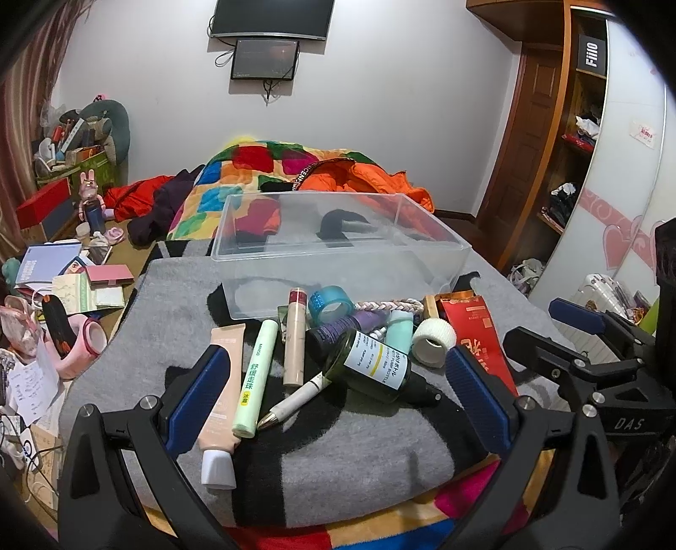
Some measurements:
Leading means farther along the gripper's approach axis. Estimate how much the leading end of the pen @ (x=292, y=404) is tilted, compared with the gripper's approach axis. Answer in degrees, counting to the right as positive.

45

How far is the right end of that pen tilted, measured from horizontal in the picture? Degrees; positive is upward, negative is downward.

37

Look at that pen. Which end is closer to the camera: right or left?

The left end.

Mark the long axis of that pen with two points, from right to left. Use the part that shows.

(x=326, y=377) and (x=257, y=429)

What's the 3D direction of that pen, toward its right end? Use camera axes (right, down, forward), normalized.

x=0.68, y=-0.39, z=0.62

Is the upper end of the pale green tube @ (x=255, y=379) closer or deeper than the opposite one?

Deeper.

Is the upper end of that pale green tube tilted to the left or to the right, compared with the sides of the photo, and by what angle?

To the right by 15 deg.

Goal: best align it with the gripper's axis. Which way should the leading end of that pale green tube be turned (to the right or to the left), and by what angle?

Turn it to the left by 1 deg.

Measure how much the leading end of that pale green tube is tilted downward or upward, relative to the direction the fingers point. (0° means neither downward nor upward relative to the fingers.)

Upward by 17 deg.

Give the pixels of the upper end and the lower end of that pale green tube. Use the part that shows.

(x=272, y=320) and (x=241, y=438)

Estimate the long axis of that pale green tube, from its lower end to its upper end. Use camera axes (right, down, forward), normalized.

x=0.01, y=-0.53, z=0.85

